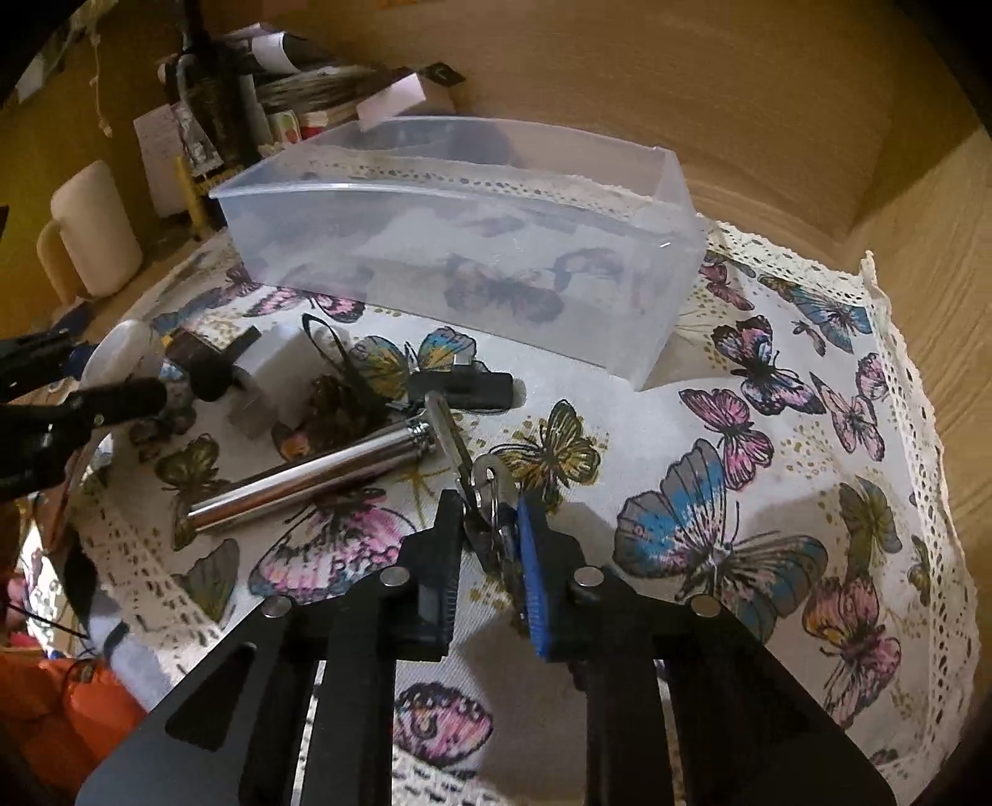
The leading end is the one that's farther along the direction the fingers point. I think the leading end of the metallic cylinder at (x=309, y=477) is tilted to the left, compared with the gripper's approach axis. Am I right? nope
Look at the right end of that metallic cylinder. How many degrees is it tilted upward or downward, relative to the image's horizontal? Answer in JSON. {"direction": "up", "degrees": 19}
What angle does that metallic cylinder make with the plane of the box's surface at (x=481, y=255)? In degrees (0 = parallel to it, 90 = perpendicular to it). 46°
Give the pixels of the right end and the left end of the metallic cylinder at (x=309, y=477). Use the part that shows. (x=432, y=434) and (x=188, y=520)
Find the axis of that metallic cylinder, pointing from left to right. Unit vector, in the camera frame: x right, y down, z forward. (0.89, -0.31, 0.32)
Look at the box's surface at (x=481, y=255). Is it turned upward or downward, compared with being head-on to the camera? down
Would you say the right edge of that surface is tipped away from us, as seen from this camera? nope
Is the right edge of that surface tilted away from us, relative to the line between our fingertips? nope
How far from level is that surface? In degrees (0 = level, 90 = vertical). 87°
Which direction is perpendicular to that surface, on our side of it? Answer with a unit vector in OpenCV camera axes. (-0.35, 0.77, -0.53)
